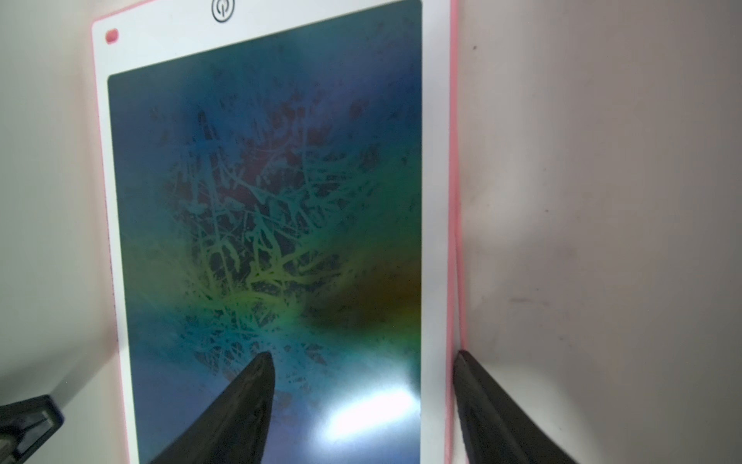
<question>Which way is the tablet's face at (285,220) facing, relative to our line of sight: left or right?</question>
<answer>Left</answer>
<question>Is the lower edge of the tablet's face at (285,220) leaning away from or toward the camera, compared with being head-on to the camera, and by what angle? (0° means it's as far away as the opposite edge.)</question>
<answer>6 deg away</answer>
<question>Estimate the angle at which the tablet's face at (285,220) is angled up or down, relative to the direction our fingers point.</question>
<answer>20 deg up</answer>
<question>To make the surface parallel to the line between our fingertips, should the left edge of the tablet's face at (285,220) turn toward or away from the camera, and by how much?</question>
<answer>Turn it 16 deg toward the camera</answer>
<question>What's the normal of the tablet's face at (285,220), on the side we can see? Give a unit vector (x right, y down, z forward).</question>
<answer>[-0.25, 0.13, -0.96]</answer>
